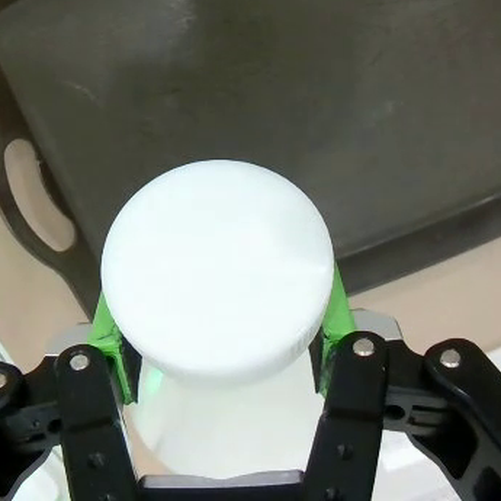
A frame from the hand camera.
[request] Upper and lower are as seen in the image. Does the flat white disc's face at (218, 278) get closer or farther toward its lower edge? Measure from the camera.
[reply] Closer.
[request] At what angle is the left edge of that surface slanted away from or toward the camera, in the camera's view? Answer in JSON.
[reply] {"direction": "away", "degrees": 4}
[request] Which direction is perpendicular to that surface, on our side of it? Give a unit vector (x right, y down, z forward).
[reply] (-0.01, -0.33, -0.94)
